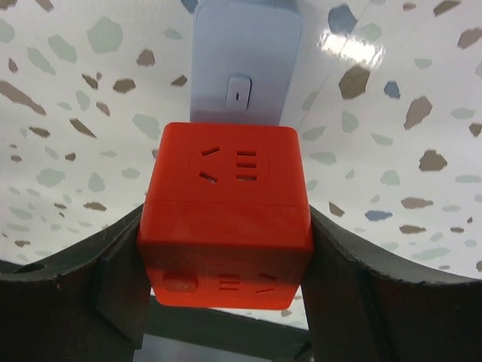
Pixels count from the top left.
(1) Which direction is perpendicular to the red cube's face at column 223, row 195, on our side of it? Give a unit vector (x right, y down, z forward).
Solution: [0.05, -0.54, -0.84]
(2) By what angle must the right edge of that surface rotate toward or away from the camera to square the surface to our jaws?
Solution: turn it toward the camera by 1°
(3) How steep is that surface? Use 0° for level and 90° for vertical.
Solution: 78°
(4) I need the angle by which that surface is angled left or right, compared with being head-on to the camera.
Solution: right by 1°
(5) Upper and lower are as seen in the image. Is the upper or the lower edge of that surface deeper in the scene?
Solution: upper
